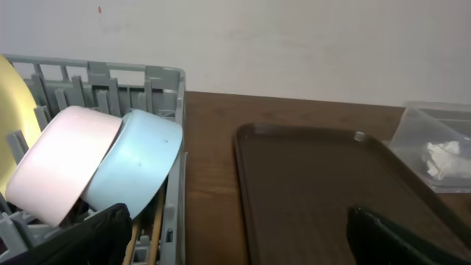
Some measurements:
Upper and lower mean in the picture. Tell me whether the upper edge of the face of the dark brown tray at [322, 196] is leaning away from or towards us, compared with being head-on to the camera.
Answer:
Away from us.
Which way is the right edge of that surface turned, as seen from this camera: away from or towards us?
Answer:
Away from us.
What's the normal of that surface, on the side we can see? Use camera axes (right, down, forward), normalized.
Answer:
x=0.13, y=-0.83, z=-0.54
